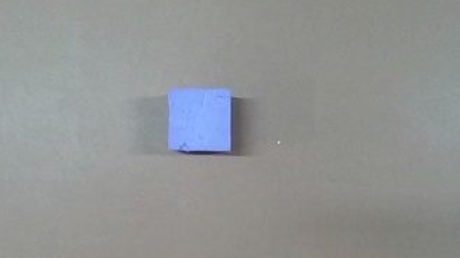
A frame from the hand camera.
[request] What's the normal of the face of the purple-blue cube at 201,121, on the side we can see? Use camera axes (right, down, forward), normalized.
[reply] [0.00, -0.05, -1.00]
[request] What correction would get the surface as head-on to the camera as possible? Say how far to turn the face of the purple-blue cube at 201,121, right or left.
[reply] Turn it 3° right.
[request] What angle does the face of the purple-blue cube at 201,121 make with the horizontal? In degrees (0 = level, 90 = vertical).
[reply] 1°.
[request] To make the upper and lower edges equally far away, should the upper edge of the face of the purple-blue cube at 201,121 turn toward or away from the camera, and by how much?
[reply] Turn it 3° toward the camera.
